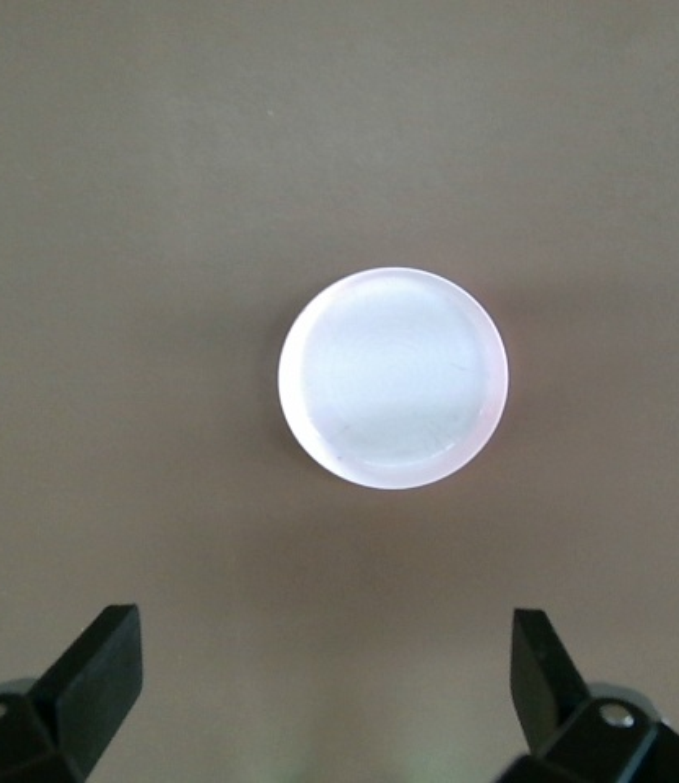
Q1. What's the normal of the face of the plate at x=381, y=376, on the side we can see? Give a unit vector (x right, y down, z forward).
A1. x=-0.04, y=0.26, z=-0.96

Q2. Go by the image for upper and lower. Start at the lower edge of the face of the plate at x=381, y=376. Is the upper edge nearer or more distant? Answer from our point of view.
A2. Nearer

